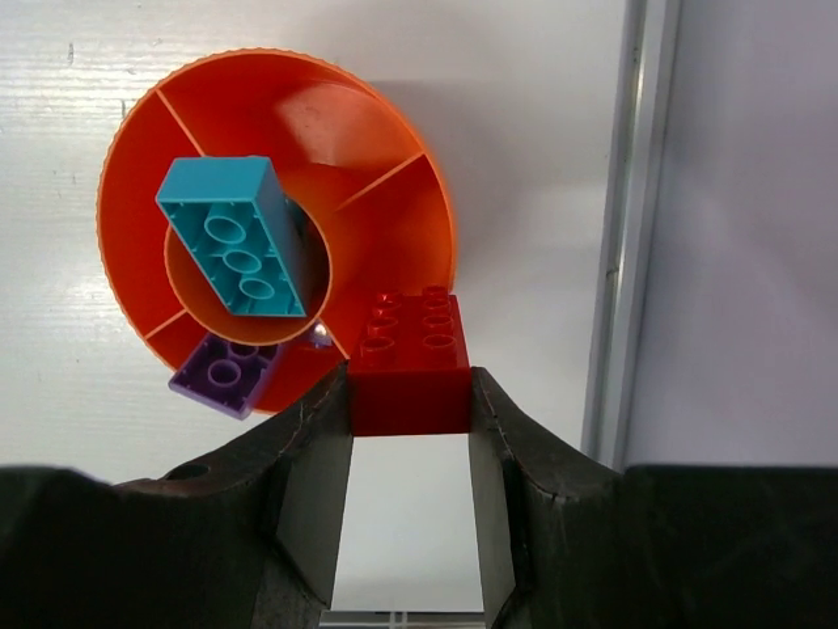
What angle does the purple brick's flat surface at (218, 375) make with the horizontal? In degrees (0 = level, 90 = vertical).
66°
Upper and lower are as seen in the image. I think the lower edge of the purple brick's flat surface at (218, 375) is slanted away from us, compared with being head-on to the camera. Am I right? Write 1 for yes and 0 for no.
0
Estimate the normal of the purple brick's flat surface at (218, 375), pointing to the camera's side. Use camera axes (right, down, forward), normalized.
(0.29, -0.65, -0.70)
